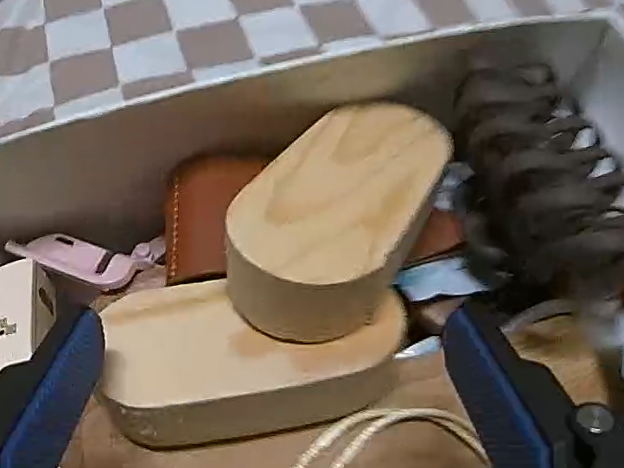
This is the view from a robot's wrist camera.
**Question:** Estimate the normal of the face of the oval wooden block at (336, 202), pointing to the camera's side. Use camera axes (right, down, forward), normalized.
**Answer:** (0.11, -0.67, -0.73)

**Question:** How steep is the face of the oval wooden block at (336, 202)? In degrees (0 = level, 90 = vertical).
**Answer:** 21 deg

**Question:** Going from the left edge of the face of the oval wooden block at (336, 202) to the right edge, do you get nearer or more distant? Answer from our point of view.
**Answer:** more distant

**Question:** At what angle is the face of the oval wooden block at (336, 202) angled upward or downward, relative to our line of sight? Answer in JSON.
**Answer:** {"direction": "up", "degrees": 46}

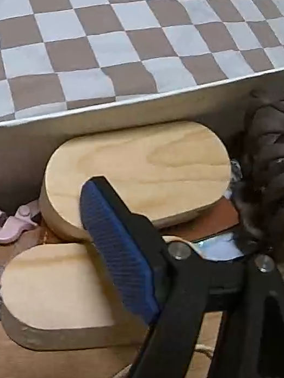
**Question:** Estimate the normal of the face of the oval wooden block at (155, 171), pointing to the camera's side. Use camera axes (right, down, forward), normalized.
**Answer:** (0.41, -0.37, -0.83)

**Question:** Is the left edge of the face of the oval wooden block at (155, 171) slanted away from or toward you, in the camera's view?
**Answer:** toward

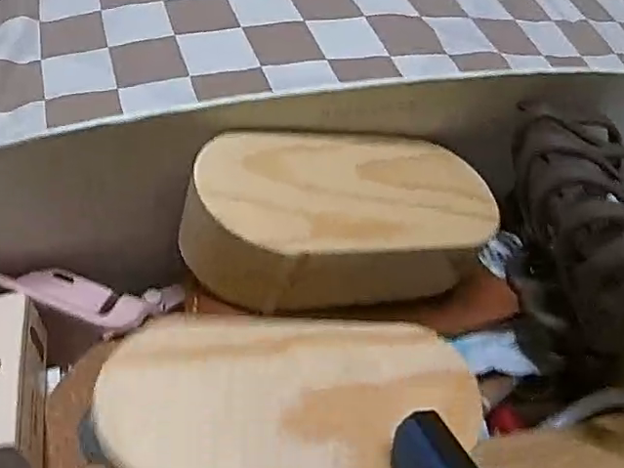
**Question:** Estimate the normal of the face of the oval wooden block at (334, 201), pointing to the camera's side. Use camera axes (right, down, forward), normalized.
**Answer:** (0.30, -0.60, -0.75)

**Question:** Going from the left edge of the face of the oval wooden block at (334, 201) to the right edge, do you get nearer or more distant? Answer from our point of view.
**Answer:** more distant

